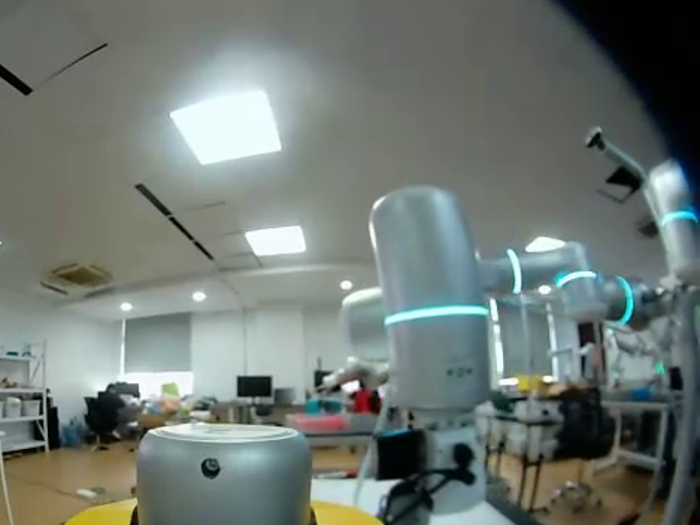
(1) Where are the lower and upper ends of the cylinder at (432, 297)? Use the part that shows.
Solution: (441, 410) and (406, 188)
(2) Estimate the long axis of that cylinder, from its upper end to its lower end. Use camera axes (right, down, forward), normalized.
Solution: (0.14, 0.95, -0.29)
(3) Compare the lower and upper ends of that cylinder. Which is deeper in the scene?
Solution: upper
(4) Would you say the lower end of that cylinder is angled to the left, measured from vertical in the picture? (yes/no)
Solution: no
